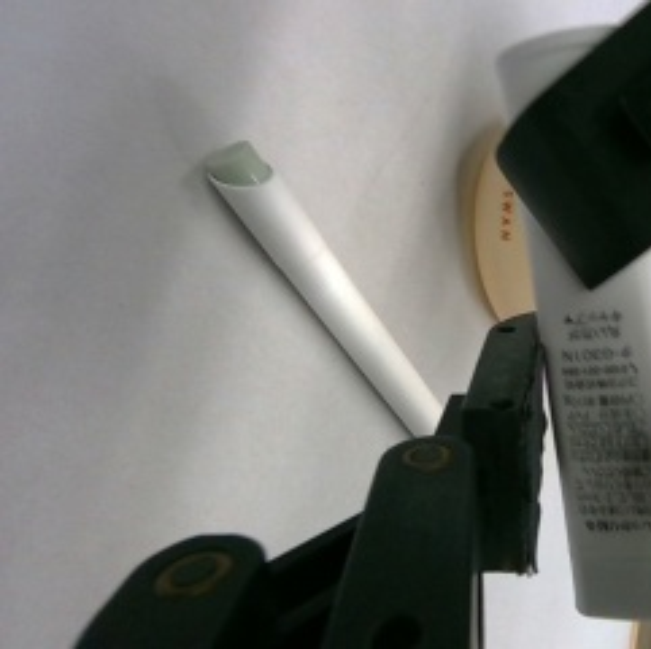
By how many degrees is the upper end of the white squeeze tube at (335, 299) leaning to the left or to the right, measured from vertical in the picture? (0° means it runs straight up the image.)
to the left by 36°

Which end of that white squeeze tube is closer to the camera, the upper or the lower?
the upper end

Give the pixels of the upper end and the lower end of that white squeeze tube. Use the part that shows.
(224, 148) and (433, 432)

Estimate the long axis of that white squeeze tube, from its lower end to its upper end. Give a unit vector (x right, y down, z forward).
x=-0.50, y=-0.69, z=-0.52

